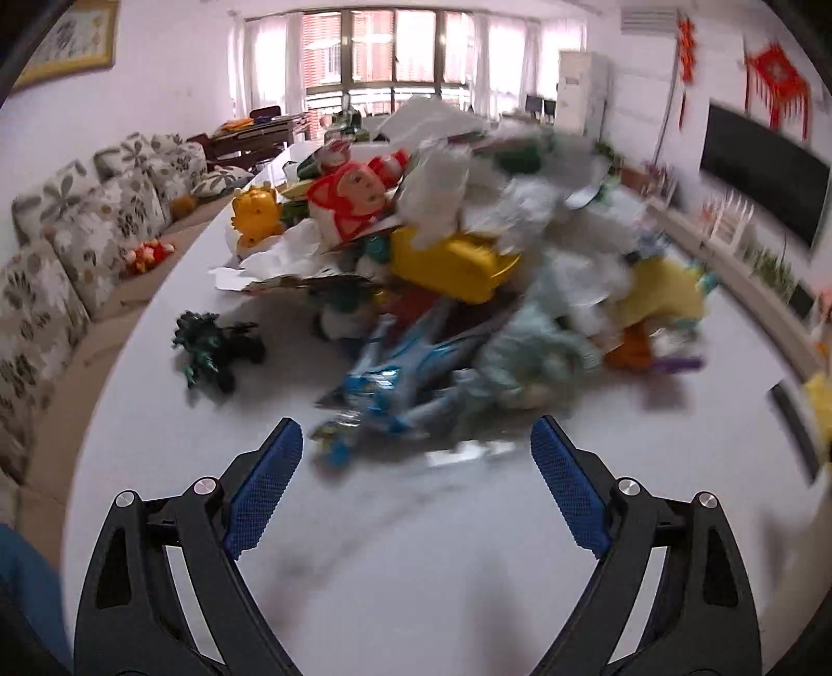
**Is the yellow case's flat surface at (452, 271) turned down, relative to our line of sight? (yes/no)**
Yes.

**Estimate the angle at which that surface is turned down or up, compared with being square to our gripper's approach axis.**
16 degrees down.

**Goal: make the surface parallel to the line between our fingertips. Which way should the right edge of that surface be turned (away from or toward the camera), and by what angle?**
Turn it 29 degrees away from the camera.

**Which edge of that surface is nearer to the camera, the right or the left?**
Right.

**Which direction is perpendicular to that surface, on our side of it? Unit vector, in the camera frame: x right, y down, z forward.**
x=-0.49, y=0.45, z=-0.75

